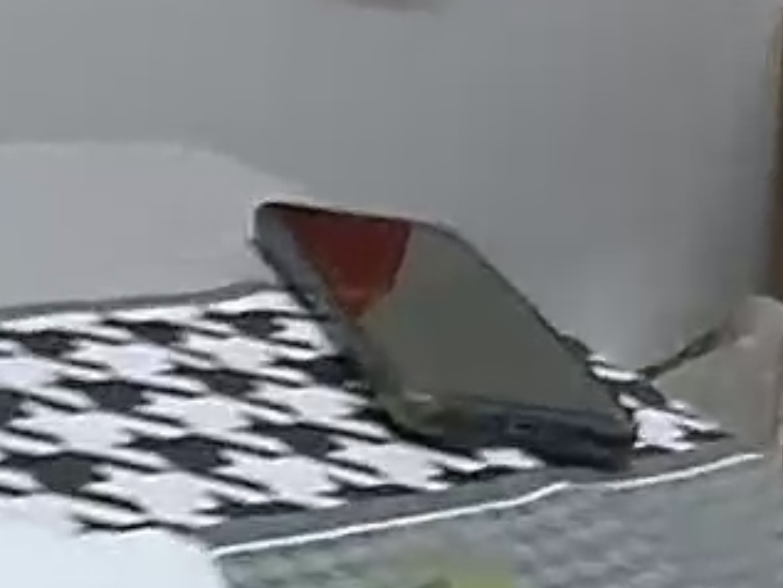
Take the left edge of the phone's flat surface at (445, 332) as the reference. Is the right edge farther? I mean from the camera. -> yes
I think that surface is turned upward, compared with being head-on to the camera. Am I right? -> yes
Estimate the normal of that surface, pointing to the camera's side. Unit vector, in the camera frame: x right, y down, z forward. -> (0.21, -0.92, -0.32)
